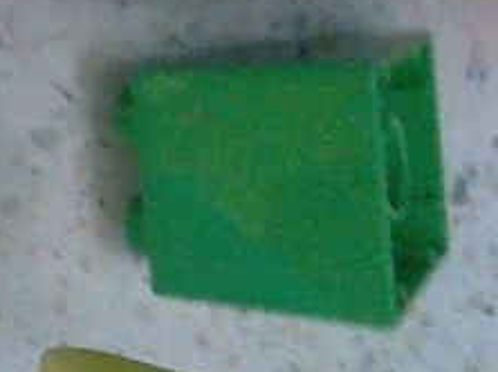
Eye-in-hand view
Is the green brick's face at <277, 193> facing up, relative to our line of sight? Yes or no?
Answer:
no
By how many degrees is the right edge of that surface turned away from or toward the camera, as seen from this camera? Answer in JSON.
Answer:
{"direction": "toward", "degrees": 21}
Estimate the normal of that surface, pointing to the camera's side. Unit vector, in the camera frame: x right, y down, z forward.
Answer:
(-0.36, 0.23, -0.90)
